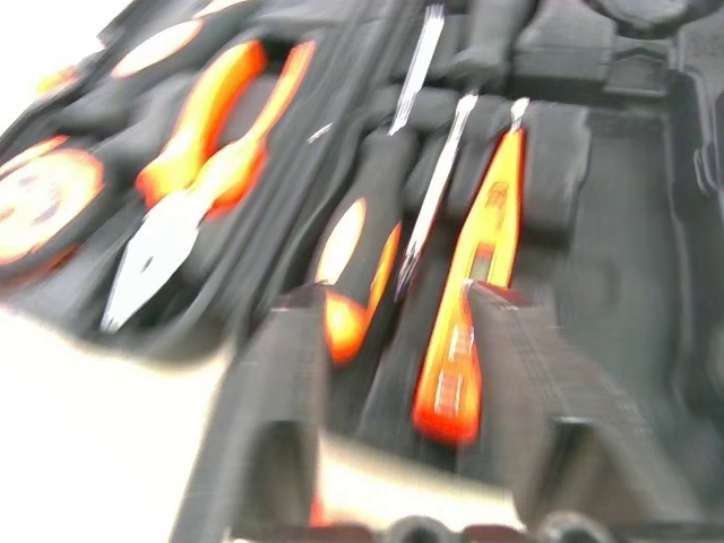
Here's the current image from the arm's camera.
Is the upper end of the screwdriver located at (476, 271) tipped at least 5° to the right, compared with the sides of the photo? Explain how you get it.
Ends: upper (525, 98); lower (428, 436)
Result: Yes
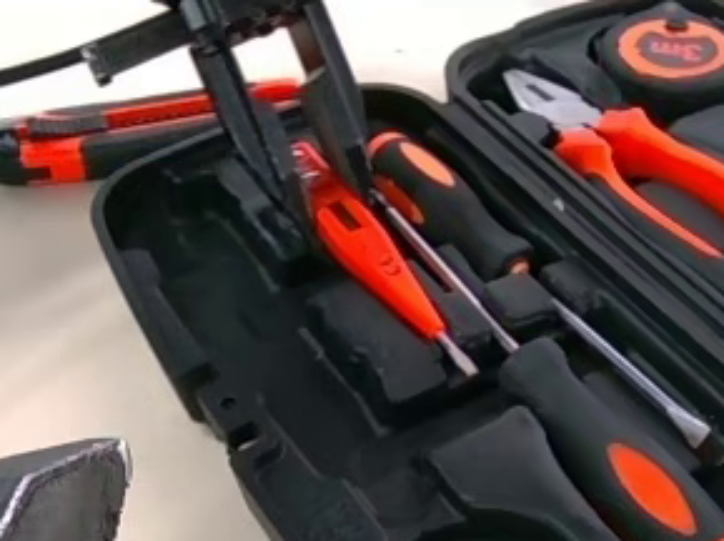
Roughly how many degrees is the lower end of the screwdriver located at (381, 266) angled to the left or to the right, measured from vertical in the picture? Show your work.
Ends: lower (470, 378); upper (288, 151)
Result: Right by 39°
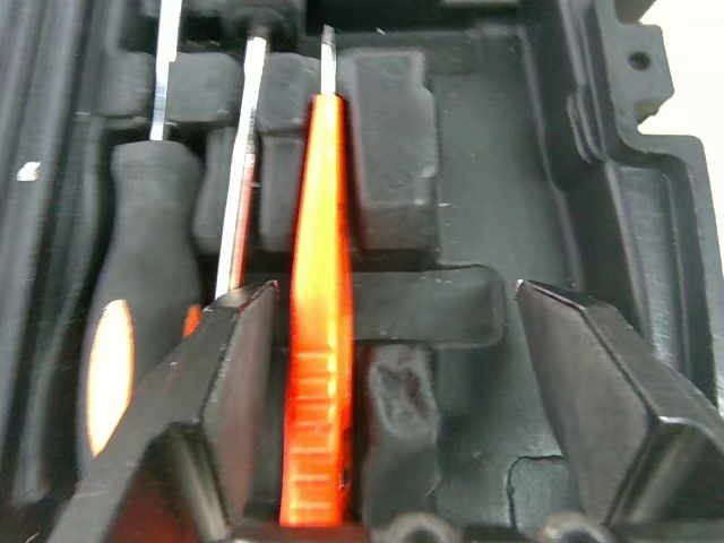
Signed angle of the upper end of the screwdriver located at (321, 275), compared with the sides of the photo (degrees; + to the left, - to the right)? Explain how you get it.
Ends: upper (327, 26); lower (315, 525)
Result: -1
